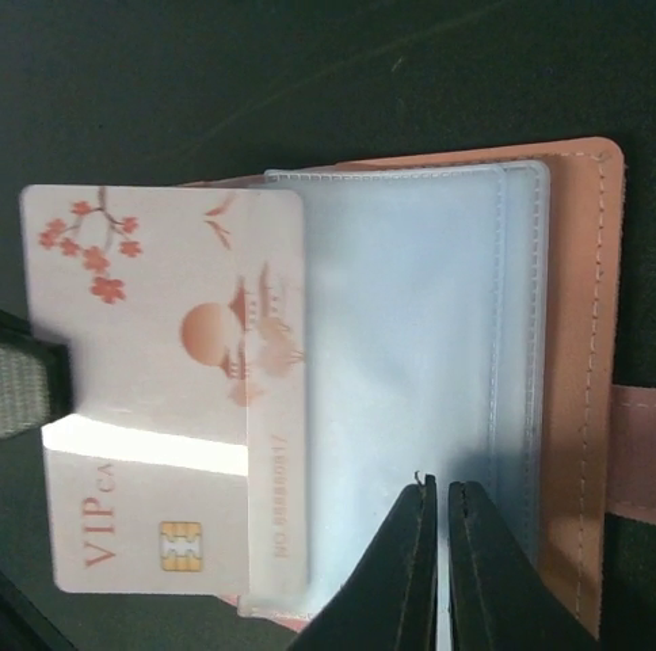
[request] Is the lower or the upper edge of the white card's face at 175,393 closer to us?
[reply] the upper edge
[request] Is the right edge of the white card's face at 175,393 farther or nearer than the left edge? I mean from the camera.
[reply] nearer
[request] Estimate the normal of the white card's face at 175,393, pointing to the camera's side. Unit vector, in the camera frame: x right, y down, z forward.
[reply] x=-0.13, y=0.14, z=-0.98
